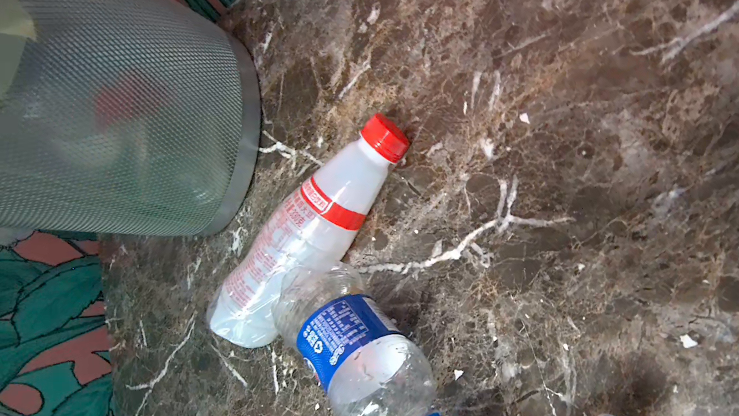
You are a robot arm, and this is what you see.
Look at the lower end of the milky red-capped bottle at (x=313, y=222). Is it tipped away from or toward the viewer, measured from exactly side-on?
away
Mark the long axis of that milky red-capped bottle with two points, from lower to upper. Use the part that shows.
(x=213, y=332) and (x=399, y=128)
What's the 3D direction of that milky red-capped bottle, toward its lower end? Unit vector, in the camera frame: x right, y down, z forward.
x=-0.66, y=0.71, z=0.25
